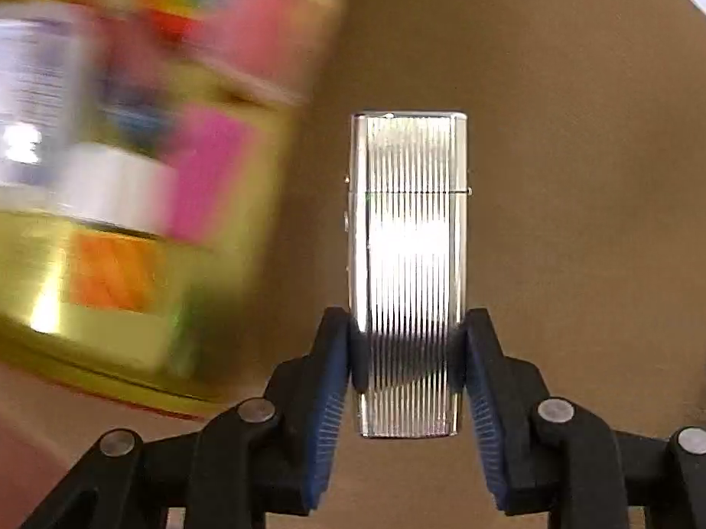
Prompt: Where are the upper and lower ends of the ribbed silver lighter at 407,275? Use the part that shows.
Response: 406,112 and 407,437

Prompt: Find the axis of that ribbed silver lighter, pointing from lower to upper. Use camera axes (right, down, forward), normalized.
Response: [-0.01, -0.99, -0.16]

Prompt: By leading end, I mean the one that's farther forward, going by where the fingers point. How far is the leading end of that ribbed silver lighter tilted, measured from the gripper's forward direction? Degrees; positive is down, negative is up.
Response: -75

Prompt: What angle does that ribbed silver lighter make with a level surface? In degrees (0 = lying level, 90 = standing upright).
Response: 15 degrees.

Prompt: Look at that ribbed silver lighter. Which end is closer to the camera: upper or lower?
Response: The upper end.

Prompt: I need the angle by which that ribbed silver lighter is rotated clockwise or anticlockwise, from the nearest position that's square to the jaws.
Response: Anticlockwise by 1 degree.

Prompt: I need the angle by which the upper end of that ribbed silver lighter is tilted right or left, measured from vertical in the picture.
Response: 0 degrees.

